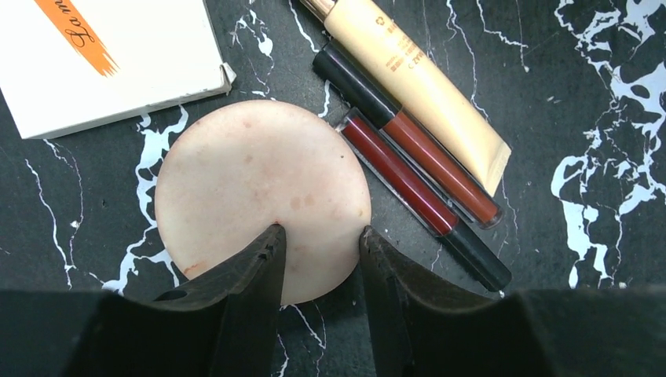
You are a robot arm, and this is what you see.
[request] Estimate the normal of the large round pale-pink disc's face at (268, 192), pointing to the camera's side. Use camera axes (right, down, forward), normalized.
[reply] x=0.05, y=0.17, z=-0.98
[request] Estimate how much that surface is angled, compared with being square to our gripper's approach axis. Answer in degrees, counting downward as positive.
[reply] -40
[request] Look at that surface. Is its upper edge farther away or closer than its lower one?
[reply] closer
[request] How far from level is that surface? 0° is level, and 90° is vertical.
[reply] 3°
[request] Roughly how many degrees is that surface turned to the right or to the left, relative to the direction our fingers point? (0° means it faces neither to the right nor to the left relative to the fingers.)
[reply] to the right by 2°
